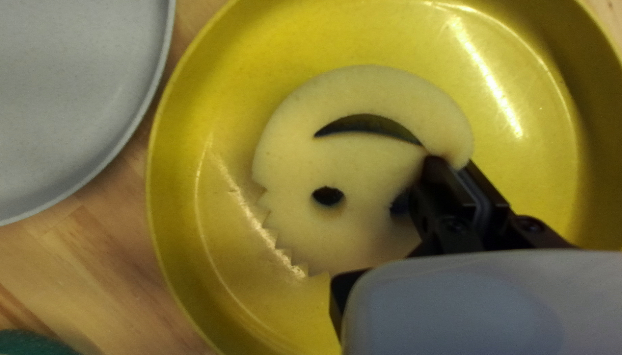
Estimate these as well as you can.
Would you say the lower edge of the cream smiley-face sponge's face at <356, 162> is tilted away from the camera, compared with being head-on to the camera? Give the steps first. Normal (right, down, forward): x=-0.06, y=0.42, z=-0.91
Result: yes
